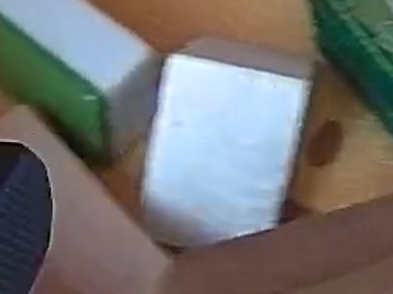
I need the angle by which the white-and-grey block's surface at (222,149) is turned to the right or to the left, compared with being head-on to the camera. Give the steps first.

Normal (right, down, forward): (-0.16, 0.21, -0.96)
Result: To the left by 8°.

